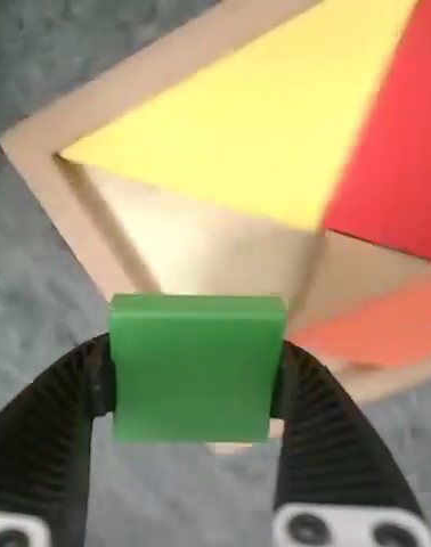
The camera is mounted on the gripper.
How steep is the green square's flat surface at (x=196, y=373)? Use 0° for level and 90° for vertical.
4 degrees

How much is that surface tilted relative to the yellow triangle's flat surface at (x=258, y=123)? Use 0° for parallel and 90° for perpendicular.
3 degrees

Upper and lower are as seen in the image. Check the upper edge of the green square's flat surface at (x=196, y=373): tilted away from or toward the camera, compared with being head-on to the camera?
Toward

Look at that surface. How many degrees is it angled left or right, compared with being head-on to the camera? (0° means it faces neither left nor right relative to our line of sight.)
0 degrees

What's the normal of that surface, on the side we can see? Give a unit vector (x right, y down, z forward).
x=0.03, y=0.42, z=-0.91

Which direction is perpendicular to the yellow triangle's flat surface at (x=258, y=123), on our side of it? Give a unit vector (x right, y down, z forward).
x=-0.01, y=0.38, z=-0.92

